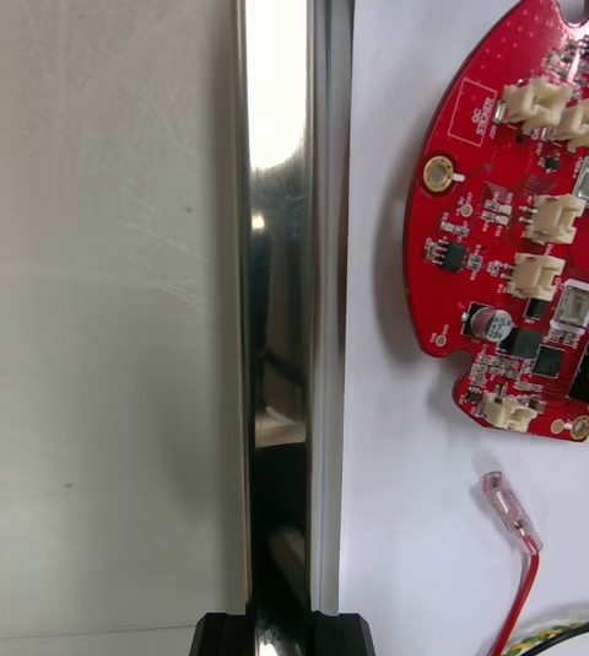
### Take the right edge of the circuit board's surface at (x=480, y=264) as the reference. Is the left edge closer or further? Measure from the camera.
closer

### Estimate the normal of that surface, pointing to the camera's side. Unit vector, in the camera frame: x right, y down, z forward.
[0.11, 0.14, -0.98]

